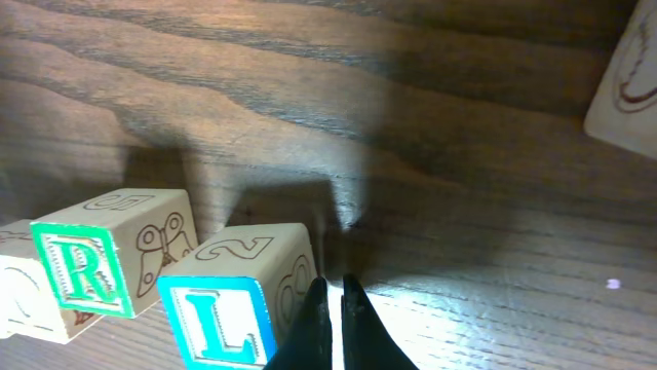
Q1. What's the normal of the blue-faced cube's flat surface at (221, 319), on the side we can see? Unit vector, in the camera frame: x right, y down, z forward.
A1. [-0.23, 0.29, -0.93]

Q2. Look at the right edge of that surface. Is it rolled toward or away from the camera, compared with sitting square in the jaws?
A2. toward

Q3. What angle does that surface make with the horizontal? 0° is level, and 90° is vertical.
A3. 3 degrees

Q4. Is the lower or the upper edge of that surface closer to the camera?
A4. upper

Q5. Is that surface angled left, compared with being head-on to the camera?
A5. yes

